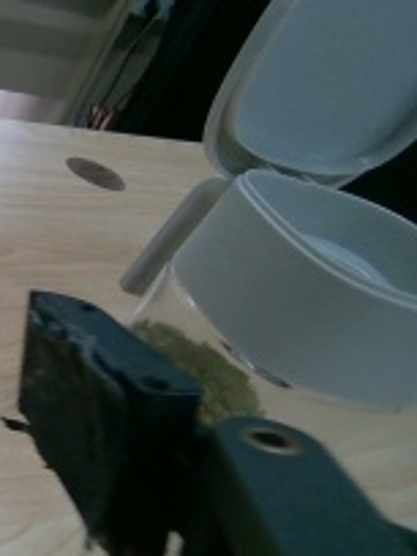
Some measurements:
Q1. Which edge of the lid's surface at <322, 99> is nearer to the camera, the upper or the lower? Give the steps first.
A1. Normal (right, down, forward): (0.49, 0.38, -0.78)
Result: upper

